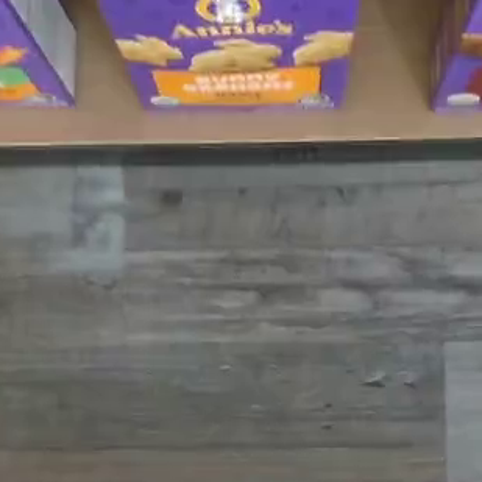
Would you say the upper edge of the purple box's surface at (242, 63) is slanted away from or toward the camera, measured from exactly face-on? toward
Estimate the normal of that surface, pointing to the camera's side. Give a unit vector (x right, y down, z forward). (0.00, 0.98, -0.19)
